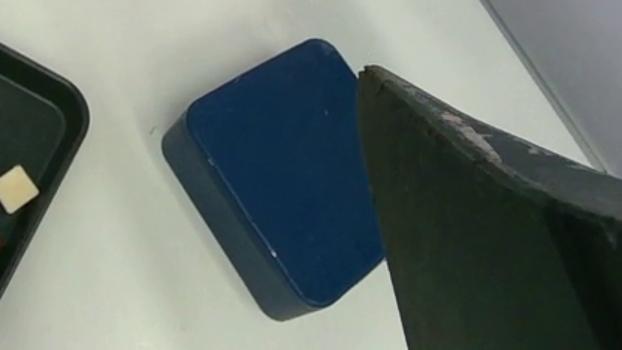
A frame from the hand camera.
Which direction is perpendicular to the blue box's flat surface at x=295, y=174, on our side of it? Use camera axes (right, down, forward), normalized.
[0.50, -0.33, -0.80]
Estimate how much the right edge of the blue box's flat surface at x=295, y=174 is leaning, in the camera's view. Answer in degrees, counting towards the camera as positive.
-31
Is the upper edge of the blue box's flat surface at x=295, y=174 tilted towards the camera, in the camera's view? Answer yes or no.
no
